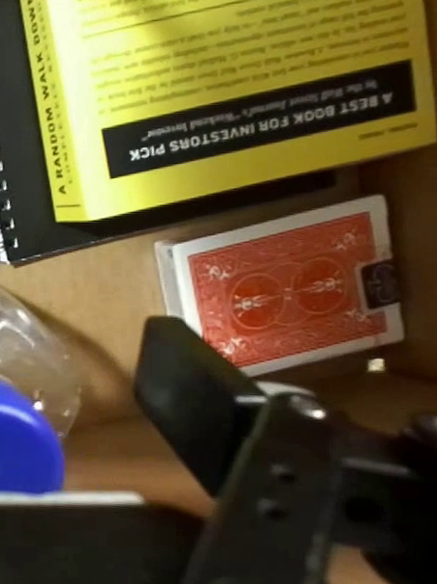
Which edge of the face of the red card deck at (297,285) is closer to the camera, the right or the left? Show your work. Normal (right, down, forward): x=0.48, y=0.14, z=-0.86
Result: The left edge.
